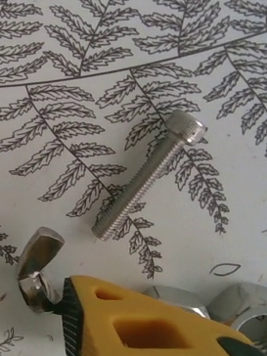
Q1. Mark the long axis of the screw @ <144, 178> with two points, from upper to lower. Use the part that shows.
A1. <193, 117> and <98, 237>

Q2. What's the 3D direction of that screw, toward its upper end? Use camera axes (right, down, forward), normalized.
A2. x=0.60, y=-0.79, z=-0.15

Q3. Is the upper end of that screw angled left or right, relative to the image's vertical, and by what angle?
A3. 38 degrees right.

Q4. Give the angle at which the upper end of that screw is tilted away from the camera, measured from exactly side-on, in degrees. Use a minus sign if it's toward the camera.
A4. -8

